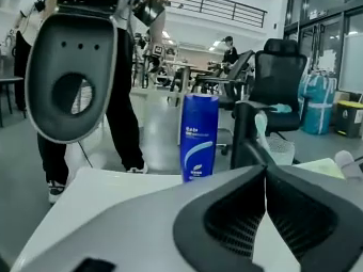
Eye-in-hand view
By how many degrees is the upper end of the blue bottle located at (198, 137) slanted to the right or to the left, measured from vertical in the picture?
Right by 4 degrees
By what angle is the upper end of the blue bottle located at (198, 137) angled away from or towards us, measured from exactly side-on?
Towards by 27 degrees
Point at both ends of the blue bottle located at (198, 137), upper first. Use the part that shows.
(201, 94) and (196, 182)
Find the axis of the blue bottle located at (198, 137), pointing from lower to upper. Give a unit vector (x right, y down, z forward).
(0.03, -0.91, -0.42)
